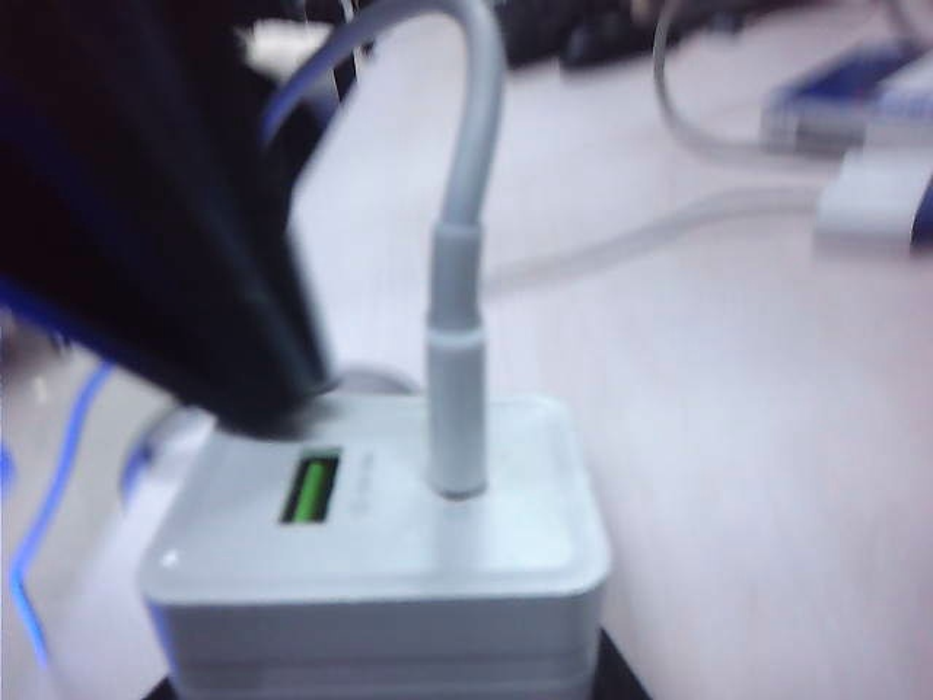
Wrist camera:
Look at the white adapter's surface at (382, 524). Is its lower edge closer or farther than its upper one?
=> closer
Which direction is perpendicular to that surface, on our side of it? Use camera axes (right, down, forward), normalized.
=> [0.00, -0.81, -0.59]
